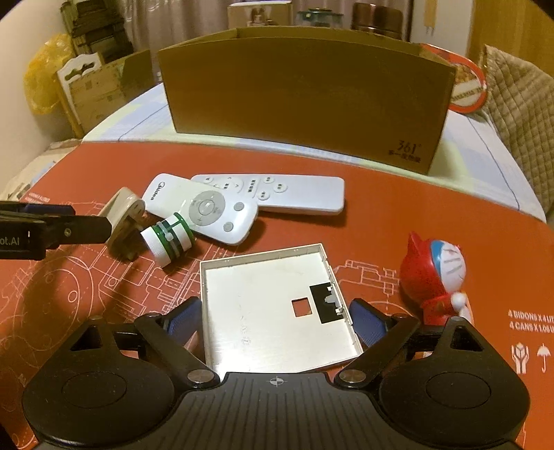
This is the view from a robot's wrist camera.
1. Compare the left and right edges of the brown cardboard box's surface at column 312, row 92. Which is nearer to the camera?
The right edge
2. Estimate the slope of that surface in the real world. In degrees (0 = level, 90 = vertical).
88°
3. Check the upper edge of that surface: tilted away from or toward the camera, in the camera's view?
Toward
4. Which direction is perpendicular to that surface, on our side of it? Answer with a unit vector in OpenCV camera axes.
x=-0.34, y=0.72, z=-0.60
